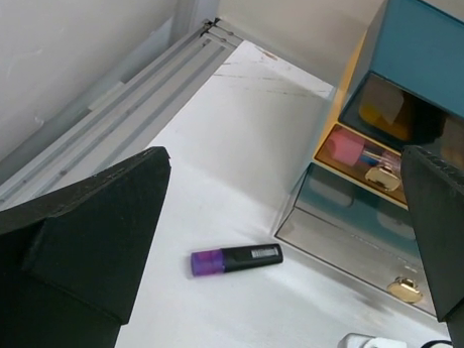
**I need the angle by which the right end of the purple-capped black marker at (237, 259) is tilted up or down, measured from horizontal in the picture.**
8° up

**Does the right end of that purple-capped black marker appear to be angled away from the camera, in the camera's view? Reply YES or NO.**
YES

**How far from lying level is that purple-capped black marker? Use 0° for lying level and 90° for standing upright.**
3°

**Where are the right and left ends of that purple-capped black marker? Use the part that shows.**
(282, 252) and (190, 265)

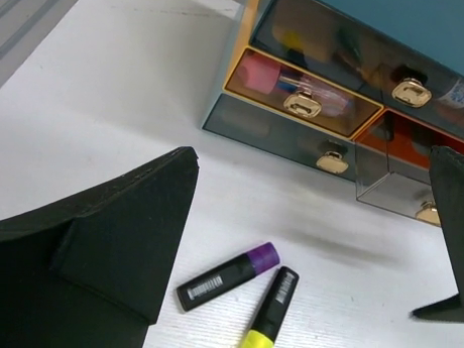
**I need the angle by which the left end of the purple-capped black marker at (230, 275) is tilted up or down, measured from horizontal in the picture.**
27° down

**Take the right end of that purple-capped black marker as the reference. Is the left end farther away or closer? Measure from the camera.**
closer

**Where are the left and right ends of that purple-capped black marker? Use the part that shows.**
(180, 301) and (275, 251)

